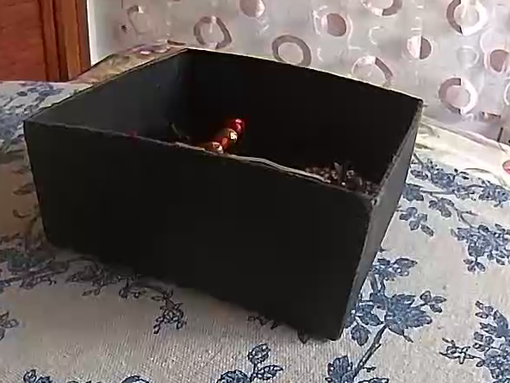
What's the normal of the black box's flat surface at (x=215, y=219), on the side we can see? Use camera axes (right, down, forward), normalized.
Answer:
(-0.38, 0.41, -0.83)
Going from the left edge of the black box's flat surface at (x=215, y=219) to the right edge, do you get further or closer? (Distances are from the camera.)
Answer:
Closer.
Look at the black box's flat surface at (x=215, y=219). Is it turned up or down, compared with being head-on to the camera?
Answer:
Down.
